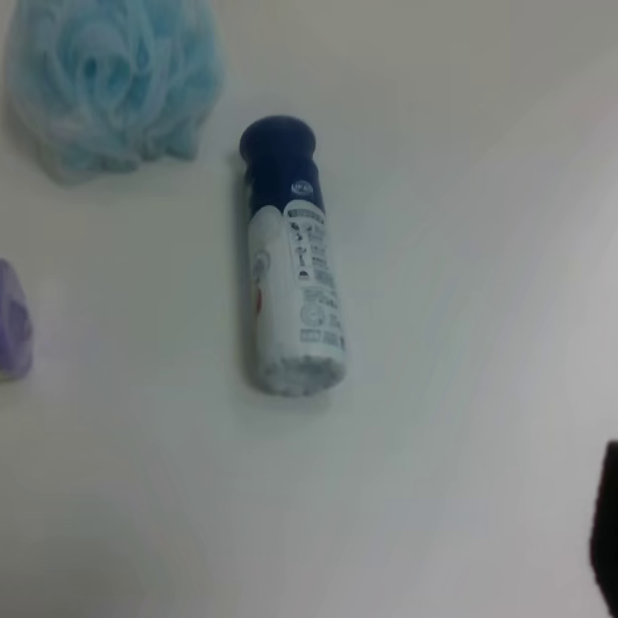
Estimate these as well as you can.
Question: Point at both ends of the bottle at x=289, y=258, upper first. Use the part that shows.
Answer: x=274, y=116 and x=304, y=395

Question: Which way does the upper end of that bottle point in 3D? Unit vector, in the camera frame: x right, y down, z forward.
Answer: x=-0.10, y=-0.83, z=0.55

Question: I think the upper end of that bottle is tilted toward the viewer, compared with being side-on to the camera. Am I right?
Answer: no

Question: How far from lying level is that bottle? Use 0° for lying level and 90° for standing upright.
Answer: 1 deg

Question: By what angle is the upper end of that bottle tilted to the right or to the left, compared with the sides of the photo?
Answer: to the left by 6 deg

